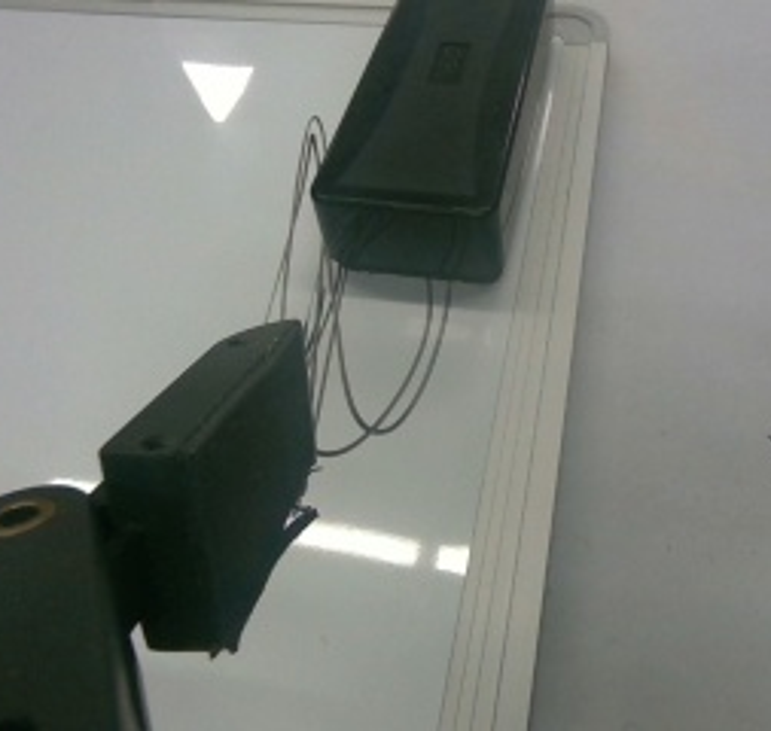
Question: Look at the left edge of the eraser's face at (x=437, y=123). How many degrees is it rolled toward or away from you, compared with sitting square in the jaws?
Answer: 2° away

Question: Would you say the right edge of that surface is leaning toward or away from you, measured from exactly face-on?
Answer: toward

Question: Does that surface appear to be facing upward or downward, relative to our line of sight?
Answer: up

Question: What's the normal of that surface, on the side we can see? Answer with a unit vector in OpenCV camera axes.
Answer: (-0.18, -0.54, -0.83)

